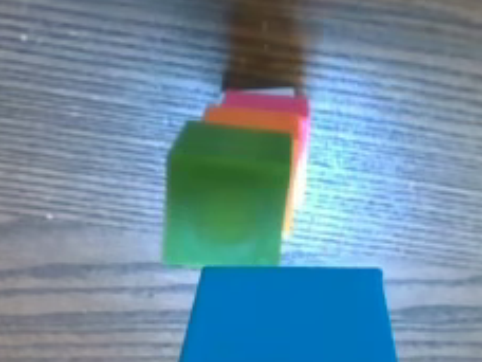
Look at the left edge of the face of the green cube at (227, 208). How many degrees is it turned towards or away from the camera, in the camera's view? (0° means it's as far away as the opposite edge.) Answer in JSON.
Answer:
{"direction": "away", "degrees": 10}
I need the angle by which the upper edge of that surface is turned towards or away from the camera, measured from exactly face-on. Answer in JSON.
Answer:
{"direction": "towards", "degrees": 13}
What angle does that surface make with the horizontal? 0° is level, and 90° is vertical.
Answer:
10°.
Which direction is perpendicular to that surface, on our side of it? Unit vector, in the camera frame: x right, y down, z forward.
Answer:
[-0.16, 0.18, -0.97]
